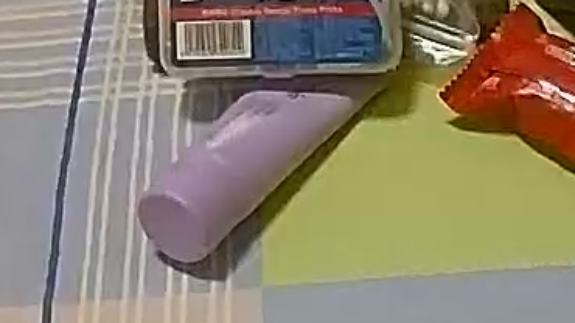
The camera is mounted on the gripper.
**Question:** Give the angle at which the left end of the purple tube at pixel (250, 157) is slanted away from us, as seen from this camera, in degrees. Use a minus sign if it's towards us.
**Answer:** -37

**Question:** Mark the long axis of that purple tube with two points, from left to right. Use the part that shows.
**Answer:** (149, 244) and (353, 71)

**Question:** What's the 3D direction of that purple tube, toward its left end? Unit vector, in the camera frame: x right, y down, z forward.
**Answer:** x=-0.60, y=0.51, z=-0.62

